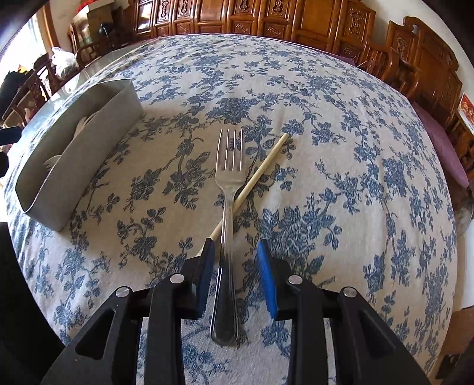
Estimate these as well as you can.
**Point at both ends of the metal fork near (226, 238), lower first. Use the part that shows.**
(225, 345) and (230, 129)

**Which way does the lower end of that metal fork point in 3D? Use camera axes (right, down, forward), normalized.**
x=0.00, y=0.87, z=-0.50

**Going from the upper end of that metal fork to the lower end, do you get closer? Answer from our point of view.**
Yes

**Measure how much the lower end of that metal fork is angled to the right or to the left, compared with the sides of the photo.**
To the left by 1 degree

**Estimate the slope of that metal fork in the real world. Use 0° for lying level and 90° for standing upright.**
1 degree

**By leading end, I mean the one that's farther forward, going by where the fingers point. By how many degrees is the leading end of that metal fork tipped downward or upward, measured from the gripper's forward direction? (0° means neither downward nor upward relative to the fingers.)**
Upward by 48 degrees

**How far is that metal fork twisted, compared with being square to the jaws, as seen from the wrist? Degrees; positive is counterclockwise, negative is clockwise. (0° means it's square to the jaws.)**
0

